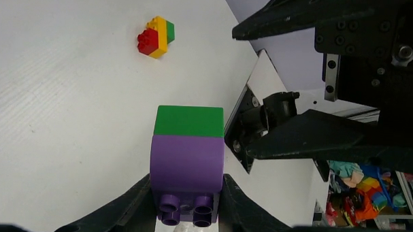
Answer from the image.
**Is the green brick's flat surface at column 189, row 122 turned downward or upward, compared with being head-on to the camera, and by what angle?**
41 degrees upward

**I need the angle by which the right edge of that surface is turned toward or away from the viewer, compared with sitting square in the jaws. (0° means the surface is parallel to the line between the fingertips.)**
0 degrees

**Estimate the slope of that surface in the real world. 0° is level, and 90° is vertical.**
50 degrees

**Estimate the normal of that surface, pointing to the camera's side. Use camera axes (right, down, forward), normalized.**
[0.03, -0.67, -0.74]

